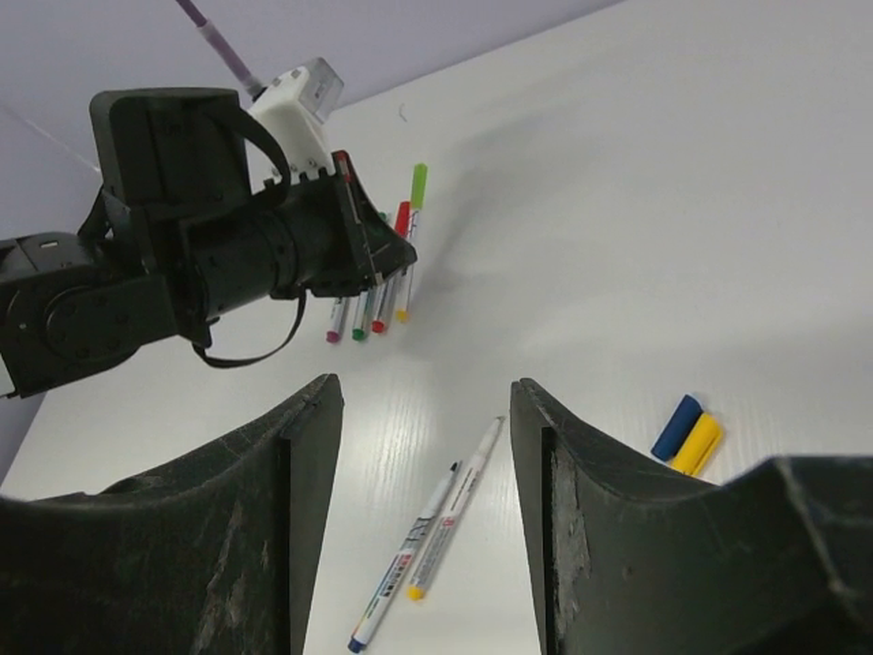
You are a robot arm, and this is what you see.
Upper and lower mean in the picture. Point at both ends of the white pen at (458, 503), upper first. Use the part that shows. (501, 415) and (411, 598)
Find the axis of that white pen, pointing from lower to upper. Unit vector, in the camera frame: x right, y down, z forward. [0.47, -0.84, 0.27]
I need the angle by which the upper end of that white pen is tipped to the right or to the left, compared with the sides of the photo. Right by 26 degrees
